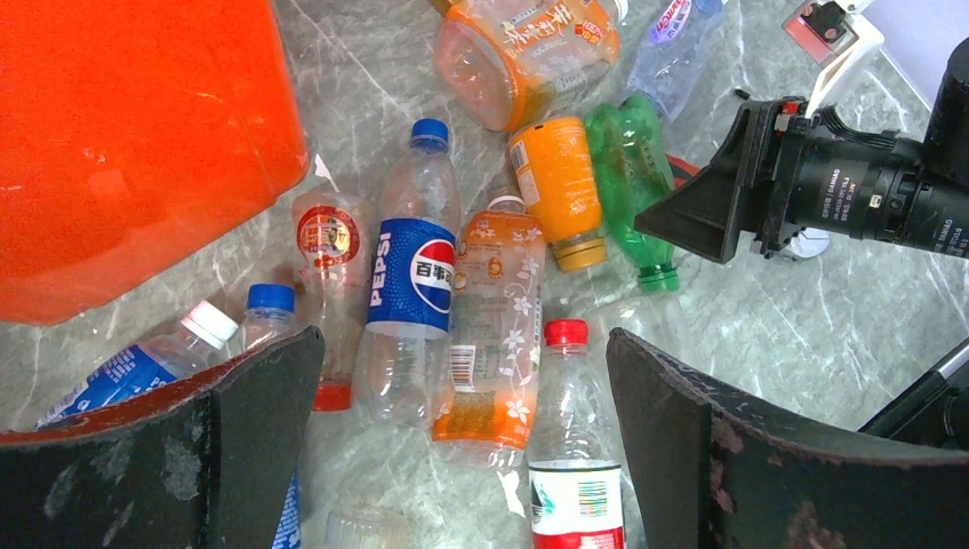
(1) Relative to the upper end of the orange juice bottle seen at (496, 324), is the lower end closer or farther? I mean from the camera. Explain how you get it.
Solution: Ends: lower (482, 466); upper (508, 189)
Axis, upper to lower (right, down, forward): x=-0.10, y=0.93, z=-0.36
Result: closer
